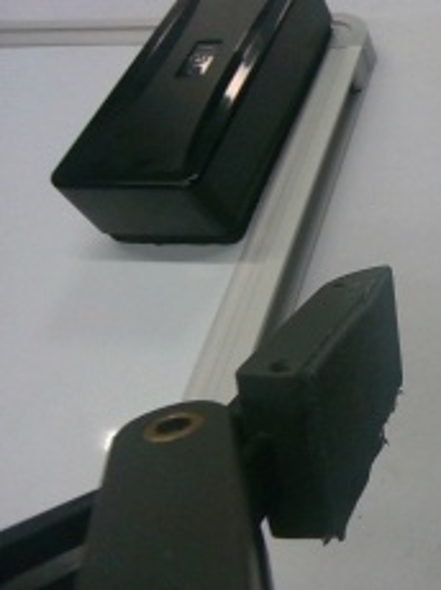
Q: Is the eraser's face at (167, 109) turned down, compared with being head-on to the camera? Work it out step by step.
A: Normal (right, down, forward): (-0.46, -0.54, -0.71)
Result: No
